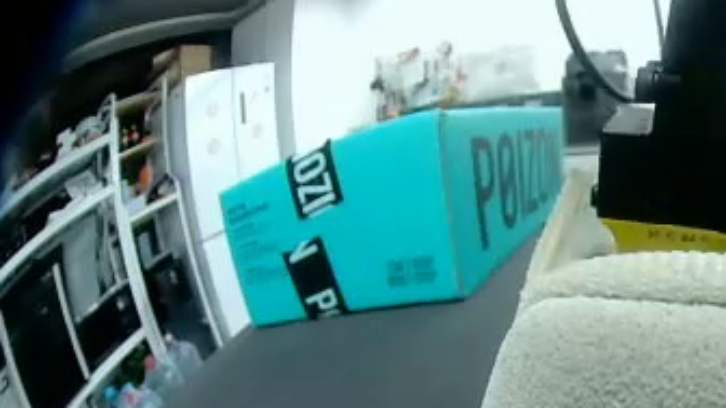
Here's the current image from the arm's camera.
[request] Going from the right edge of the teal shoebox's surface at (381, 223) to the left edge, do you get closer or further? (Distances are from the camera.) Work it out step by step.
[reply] Normal (right, down, forward): x=-0.54, y=0.23, z=-0.81
Result: Further.
